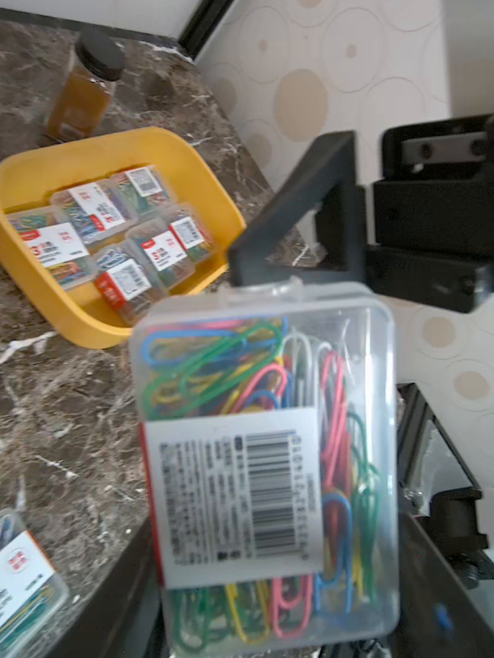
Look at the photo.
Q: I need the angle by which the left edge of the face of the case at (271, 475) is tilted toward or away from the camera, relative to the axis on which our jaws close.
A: 3 deg toward the camera
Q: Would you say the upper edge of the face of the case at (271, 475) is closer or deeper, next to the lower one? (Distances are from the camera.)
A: closer
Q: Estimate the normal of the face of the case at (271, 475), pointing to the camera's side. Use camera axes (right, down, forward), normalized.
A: [-0.04, 0.13, -0.99]
